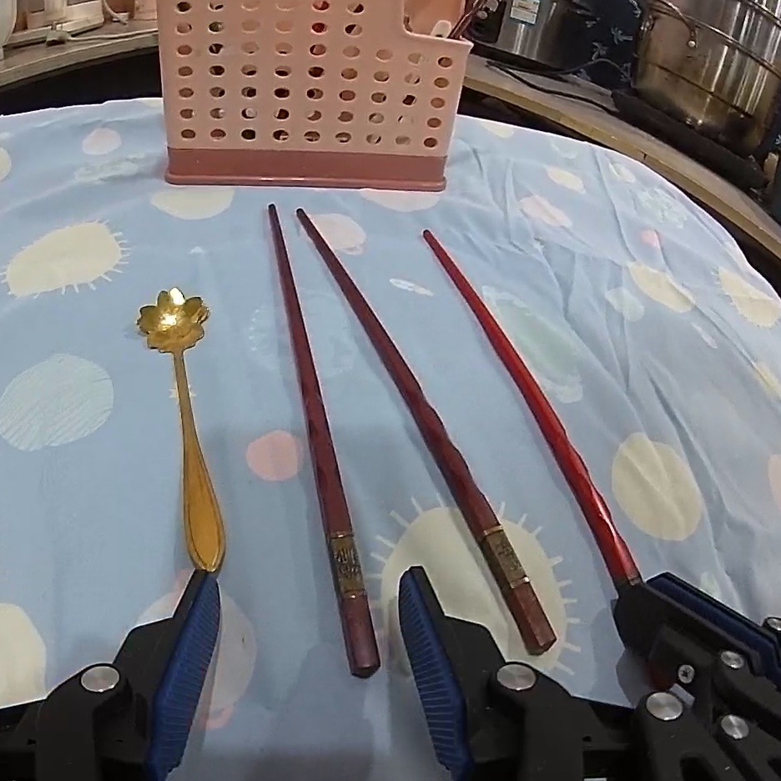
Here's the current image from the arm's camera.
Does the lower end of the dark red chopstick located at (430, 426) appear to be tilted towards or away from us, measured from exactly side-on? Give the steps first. Ends: lower (544, 650); upper (298, 209)
Axis, upper to lower (right, down, forward): (0.39, 0.71, -0.59)
Result: Towards
